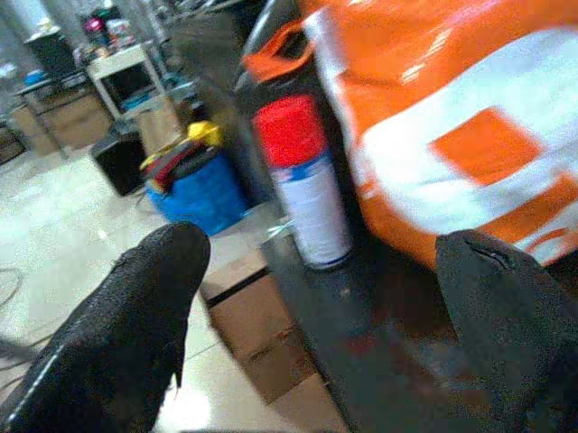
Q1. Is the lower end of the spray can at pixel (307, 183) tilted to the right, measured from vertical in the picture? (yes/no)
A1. Yes

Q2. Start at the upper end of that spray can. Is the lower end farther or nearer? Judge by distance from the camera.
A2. Farther

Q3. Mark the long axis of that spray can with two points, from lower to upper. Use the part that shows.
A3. (332, 266) and (280, 99)

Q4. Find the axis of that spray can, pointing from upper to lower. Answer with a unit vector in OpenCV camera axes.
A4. x=0.29, y=0.80, z=0.53

